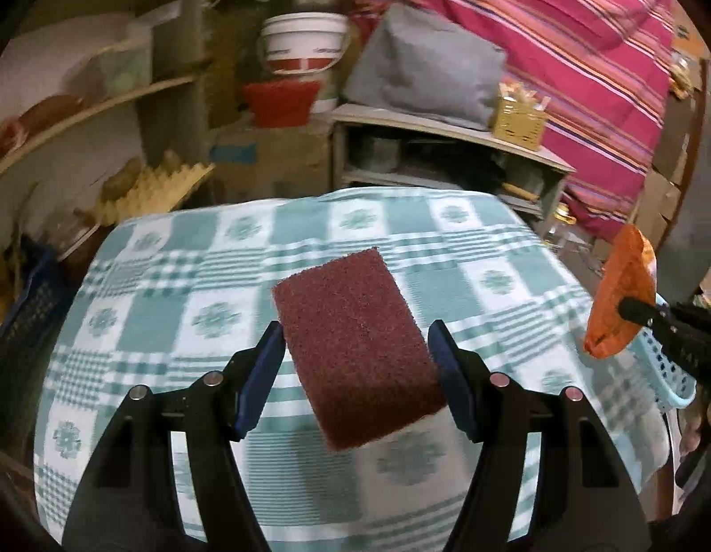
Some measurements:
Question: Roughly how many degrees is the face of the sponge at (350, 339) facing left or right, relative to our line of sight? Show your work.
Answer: Normal (right, down, forward): x=0.00, y=-0.63, z=-0.78
Result: 1° left

